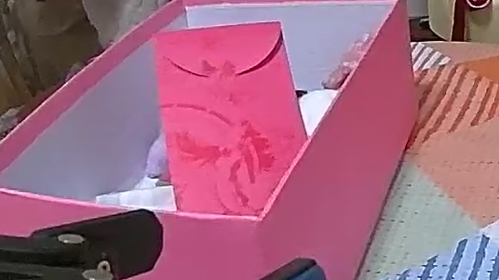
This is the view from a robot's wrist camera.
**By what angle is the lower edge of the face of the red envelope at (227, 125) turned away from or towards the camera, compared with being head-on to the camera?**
Towards by 31 degrees

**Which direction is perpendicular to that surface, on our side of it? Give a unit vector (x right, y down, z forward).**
(0.03, -0.50, -0.87)

